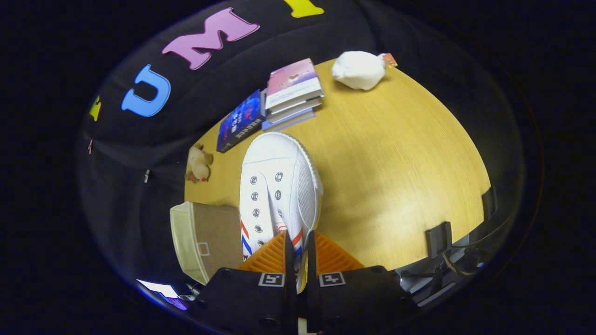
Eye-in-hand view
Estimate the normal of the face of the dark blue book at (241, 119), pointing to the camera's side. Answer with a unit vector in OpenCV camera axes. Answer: x=-0.57, y=-0.24, z=-0.79
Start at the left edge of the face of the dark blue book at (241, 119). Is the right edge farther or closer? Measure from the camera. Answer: Closer.
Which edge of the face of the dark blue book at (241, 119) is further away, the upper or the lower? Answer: Upper.
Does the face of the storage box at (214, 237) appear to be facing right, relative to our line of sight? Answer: Yes.
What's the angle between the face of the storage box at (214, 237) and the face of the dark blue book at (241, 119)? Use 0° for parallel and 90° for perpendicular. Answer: 81°.
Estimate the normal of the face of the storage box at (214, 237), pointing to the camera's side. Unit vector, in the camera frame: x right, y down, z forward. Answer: x=0.89, y=-0.30, z=-0.35
